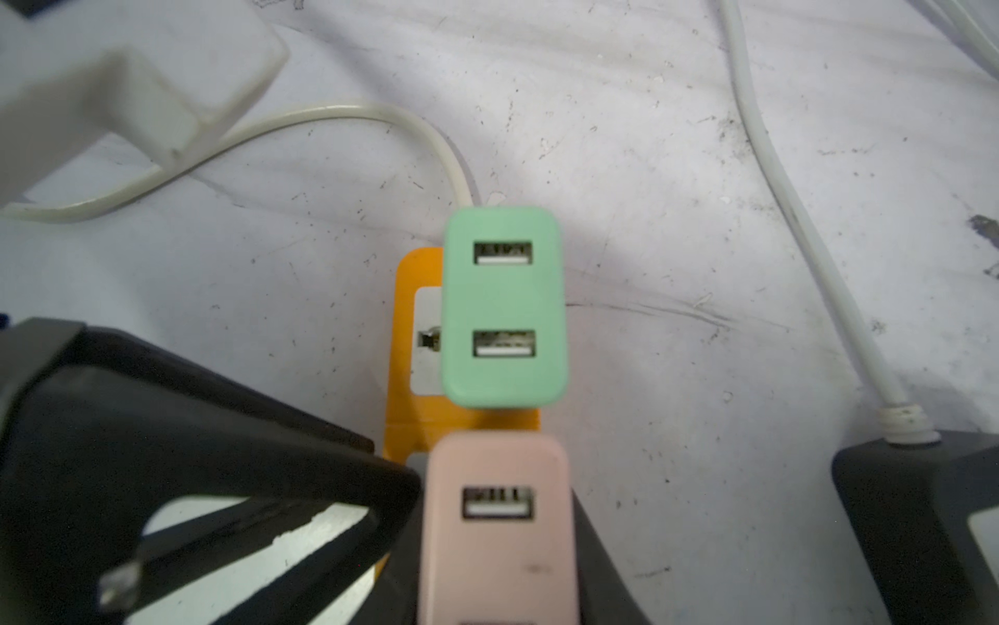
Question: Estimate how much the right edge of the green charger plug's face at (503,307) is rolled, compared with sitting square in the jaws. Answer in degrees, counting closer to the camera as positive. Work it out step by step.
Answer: Normal (right, down, forward): (0.02, -0.25, -0.97)
Line between the fingertips: (1.00, 0.00, 0.03)
Result: 0

